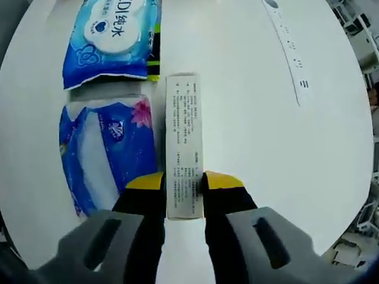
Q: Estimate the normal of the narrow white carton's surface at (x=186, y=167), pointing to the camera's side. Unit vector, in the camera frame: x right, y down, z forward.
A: x=0.04, y=-0.15, z=-0.99
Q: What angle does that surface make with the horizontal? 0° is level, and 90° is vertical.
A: 12 degrees.
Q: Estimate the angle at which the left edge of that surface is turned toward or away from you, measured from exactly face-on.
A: Toward by 2 degrees.
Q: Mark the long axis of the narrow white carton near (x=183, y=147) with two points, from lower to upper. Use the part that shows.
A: (x=185, y=220) and (x=182, y=73)
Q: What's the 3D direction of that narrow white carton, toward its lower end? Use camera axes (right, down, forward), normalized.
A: x=0.03, y=0.99, z=-0.14
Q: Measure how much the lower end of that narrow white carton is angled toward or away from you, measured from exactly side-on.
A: Toward by 8 degrees.
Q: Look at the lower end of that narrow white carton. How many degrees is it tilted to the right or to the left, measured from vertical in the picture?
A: Right by 1 degree.
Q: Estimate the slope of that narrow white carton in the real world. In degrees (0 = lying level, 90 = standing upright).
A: 7 degrees.
